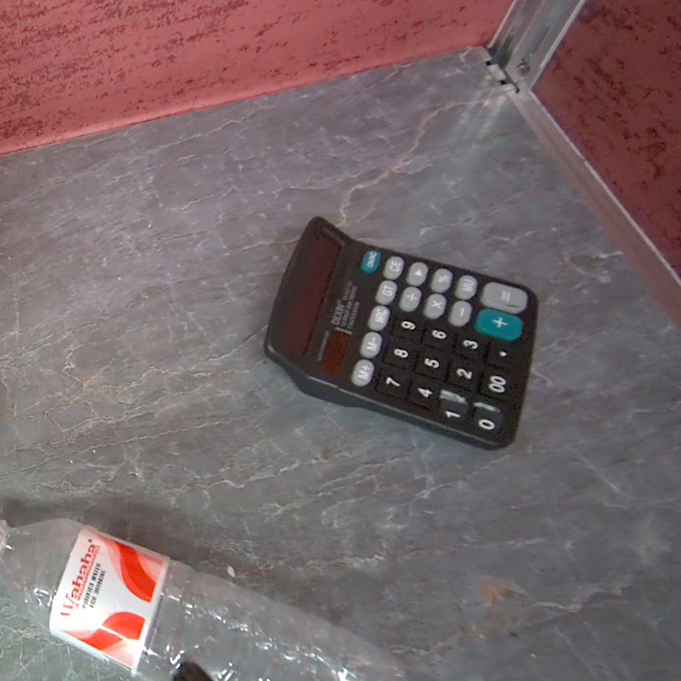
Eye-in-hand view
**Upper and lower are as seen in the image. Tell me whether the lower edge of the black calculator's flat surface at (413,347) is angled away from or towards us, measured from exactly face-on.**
Towards us.

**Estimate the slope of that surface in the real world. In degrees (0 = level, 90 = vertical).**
8°.

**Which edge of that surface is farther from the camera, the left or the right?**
The right edge.

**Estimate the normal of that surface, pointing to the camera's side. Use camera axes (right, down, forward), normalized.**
[0.38, -0.52, -0.76]

